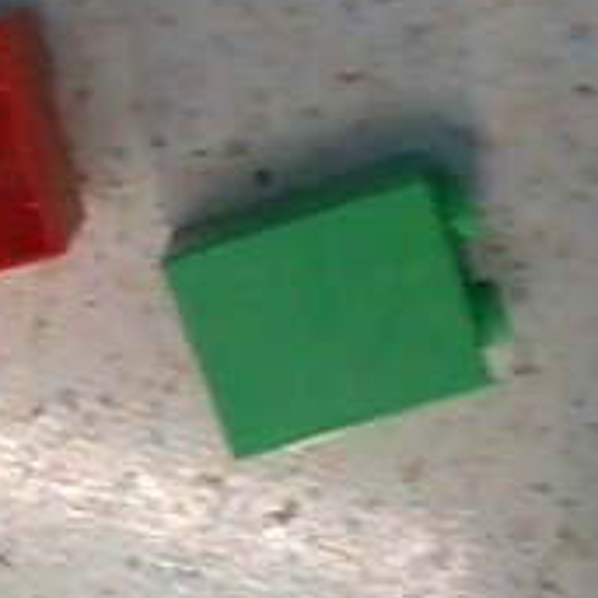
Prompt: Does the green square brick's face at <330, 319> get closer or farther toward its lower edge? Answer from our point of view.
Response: farther

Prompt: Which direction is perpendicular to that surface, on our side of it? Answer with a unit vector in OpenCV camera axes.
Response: x=-0.01, y=0.32, z=-0.95

